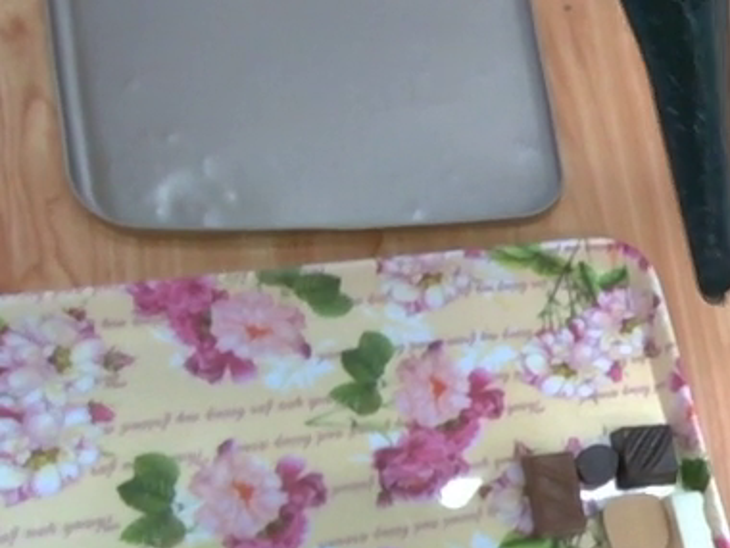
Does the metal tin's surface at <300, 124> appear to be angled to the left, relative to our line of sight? Yes.
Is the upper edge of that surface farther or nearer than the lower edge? Farther.
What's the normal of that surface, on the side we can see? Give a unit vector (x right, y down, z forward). (-0.10, -0.43, -0.90)
